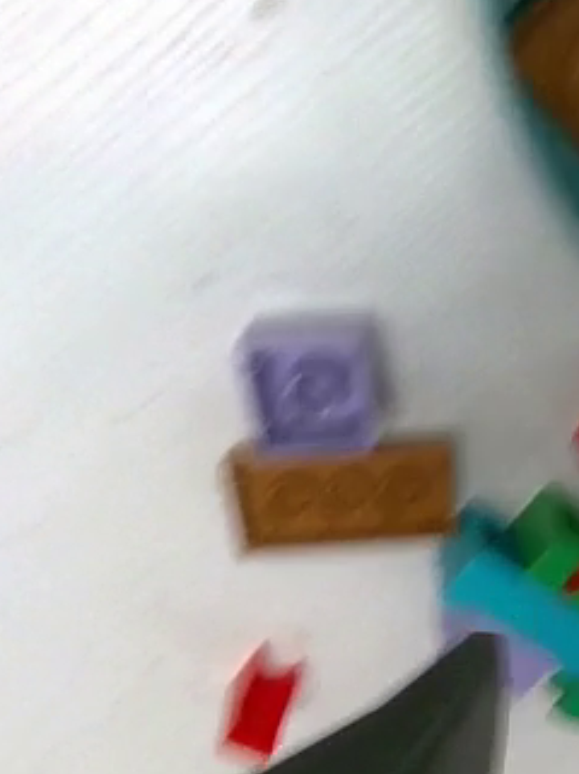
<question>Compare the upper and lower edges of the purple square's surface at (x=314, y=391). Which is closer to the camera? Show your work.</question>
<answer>Normal (right, down, forward): x=-0.08, y=0.33, z=-0.94
Result: upper</answer>
